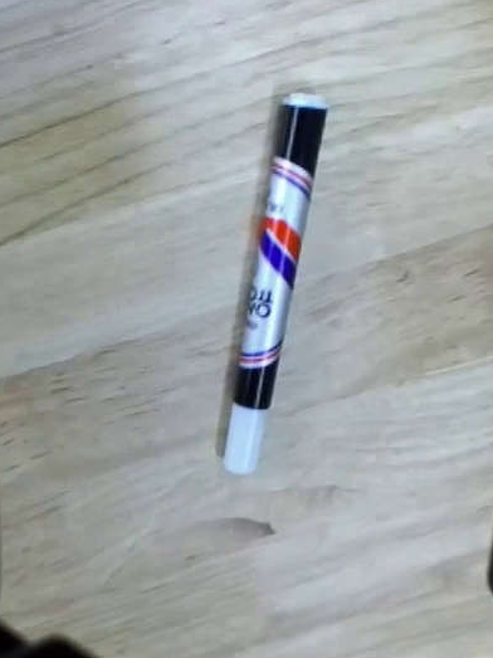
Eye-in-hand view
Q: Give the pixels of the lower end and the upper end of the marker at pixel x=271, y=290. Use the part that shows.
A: x=237, y=474 and x=307, y=94
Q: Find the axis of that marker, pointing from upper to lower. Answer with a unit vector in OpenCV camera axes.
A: x=-0.16, y=0.96, z=0.22
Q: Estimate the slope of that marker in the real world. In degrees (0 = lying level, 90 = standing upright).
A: 0°
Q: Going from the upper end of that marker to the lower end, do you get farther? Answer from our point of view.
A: yes
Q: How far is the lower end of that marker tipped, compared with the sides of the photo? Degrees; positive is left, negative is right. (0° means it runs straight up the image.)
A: 10
